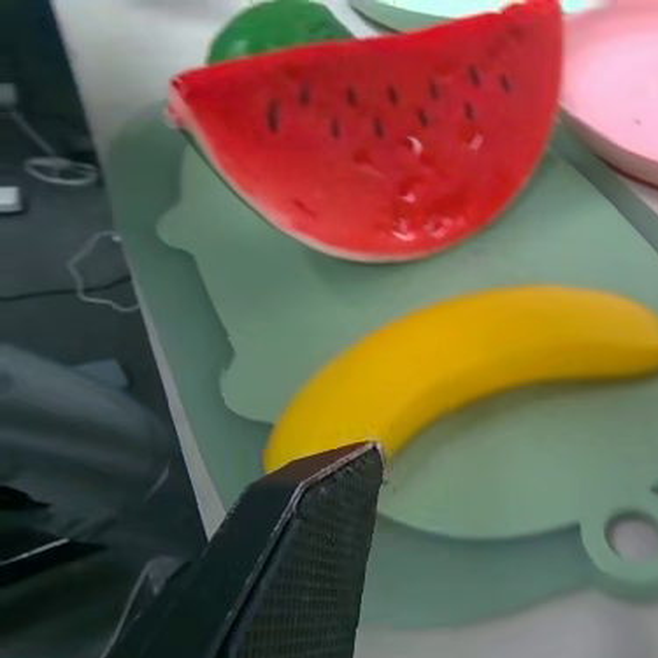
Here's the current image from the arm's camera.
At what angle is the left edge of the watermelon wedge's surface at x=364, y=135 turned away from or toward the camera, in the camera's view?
toward the camera by 25°
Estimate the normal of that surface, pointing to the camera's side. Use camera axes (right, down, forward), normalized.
(0.38, 0.21, -0.90)
